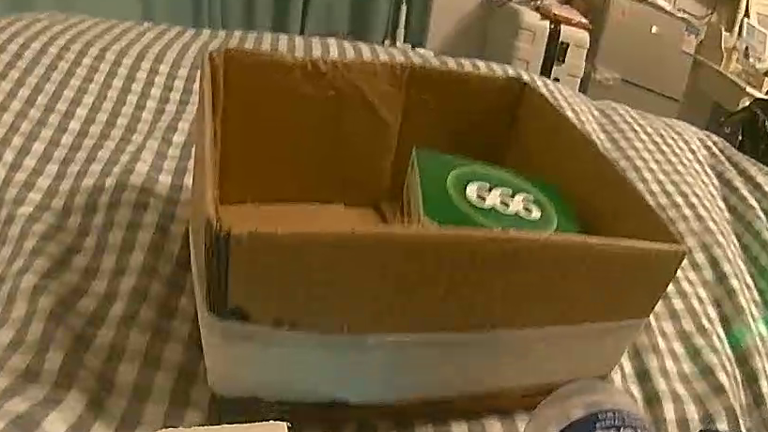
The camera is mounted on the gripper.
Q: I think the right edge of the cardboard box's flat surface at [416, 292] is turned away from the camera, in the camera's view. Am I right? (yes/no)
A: Yes.
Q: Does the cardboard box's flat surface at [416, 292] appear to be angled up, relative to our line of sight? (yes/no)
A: No.
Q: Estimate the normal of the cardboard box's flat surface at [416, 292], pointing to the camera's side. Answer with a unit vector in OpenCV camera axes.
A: [0.27, 0.51, -0.81]
